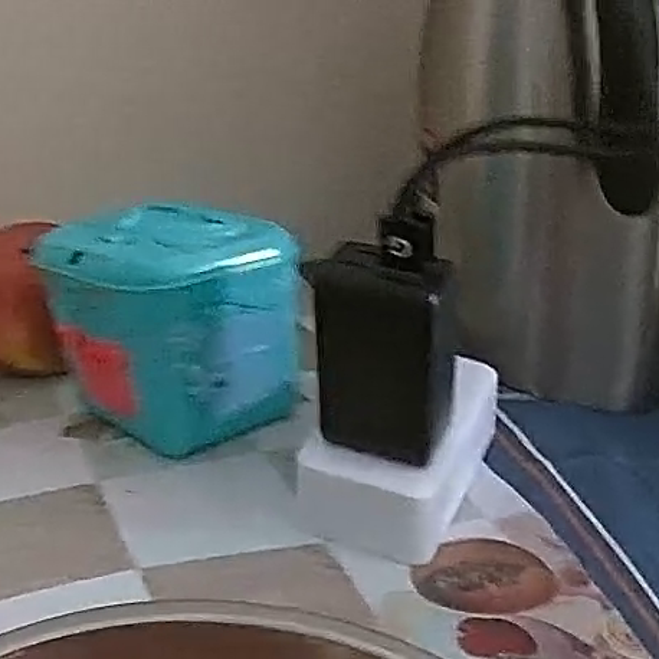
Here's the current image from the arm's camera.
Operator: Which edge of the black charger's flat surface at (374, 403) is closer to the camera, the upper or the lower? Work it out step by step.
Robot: Normal (right, down, forward): (-0.24, 0.41, -0.88)
Result: upper
